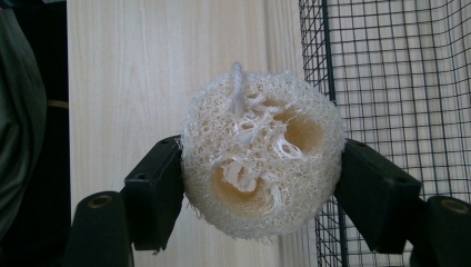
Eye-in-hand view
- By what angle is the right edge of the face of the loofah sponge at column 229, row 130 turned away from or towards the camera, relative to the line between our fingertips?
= away by 2°
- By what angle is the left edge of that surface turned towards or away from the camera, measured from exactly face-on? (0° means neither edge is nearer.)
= 0°
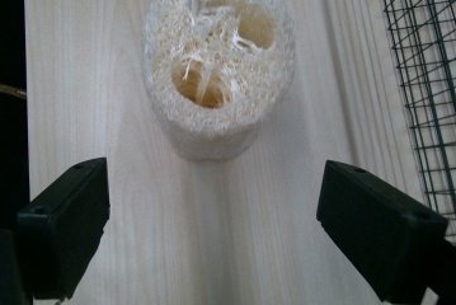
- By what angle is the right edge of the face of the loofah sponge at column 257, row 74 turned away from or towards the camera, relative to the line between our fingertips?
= away by 4°
